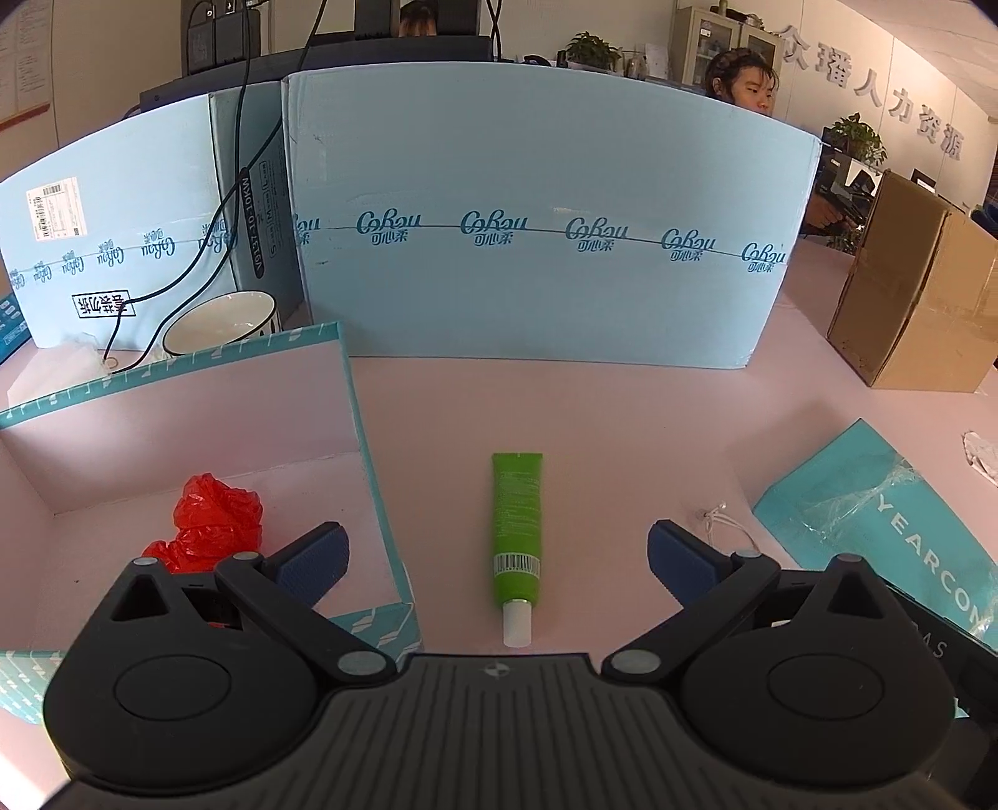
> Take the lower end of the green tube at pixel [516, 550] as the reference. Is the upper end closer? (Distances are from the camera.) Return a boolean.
False
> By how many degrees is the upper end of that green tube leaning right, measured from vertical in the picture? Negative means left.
-2
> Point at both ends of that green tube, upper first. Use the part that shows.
[513, 453] and [518, 647]
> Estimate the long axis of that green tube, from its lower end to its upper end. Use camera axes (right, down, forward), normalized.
(0.00, -0.60, 0.80)
